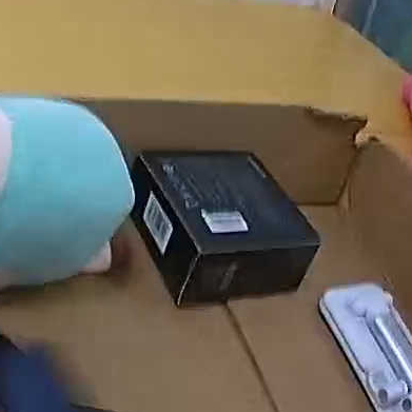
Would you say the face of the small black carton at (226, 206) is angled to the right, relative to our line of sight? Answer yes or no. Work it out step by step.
Normal (right, down, forward): (0.34, -0.77, -0.54)
Result: yes
